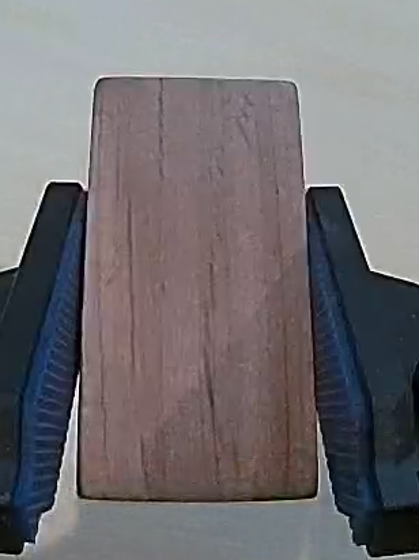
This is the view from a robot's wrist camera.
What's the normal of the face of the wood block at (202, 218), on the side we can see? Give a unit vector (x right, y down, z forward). [0.11, -0.27, -0.96]
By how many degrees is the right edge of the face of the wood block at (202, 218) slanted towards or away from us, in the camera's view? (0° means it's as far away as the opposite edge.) Away from us by 6 deg.
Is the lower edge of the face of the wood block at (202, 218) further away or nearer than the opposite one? Nearer.
